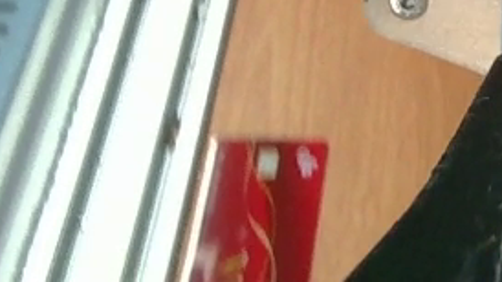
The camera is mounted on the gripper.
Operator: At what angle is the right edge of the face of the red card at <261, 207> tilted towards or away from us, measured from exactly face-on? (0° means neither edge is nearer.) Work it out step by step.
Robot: Normal (right, down, forward): [-0.22, -0.16, -0.96]
Result: 12 degrees towards
